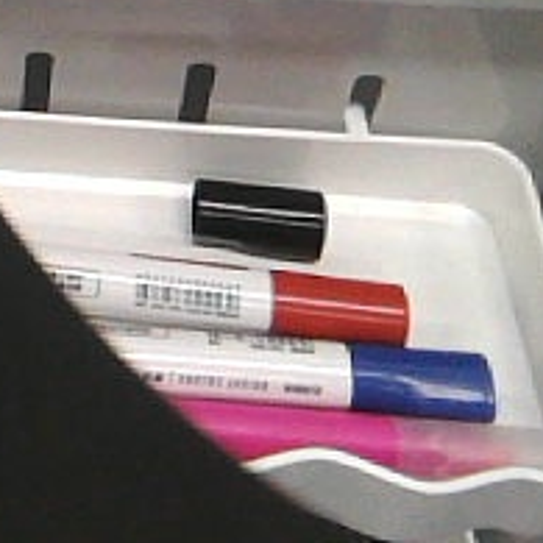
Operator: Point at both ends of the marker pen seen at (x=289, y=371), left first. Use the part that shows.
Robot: (x=100, y=351) and (x=493, y=391)
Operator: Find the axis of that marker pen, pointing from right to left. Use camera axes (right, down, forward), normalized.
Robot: [-0.98, -0.05, -0.20]
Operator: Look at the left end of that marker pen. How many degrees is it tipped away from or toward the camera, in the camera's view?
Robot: Toward by 12 deg
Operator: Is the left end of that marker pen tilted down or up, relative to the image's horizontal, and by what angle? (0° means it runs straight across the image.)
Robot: Up by 6 deg
